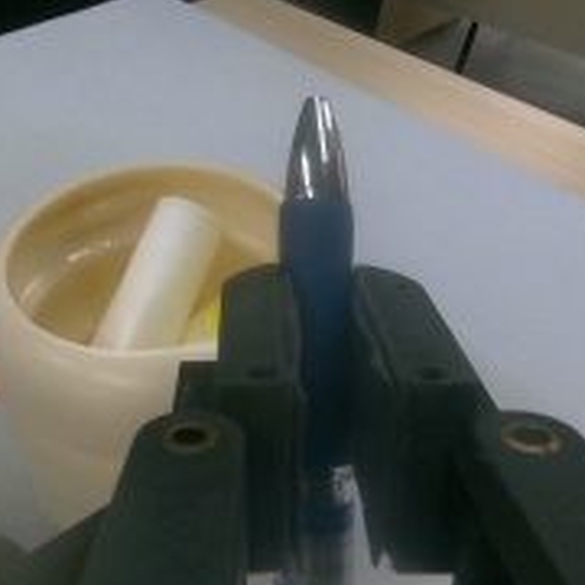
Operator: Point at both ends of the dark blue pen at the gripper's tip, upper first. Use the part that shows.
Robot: (310, 98) and (333, 466)
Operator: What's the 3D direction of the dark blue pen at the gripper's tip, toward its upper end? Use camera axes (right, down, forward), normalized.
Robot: [-0.06, -1.00, 0.01]
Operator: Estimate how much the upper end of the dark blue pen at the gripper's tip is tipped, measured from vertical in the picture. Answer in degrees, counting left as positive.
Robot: 4
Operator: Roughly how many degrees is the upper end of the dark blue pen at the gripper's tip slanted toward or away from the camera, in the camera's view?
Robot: 1° away
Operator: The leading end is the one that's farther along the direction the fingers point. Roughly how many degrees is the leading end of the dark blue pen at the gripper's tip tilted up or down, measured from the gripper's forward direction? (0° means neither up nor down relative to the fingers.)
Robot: 70° up
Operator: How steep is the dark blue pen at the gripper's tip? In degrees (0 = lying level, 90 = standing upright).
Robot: 46°
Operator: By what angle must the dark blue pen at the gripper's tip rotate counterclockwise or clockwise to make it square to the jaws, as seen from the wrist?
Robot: turn it 4° clockwise
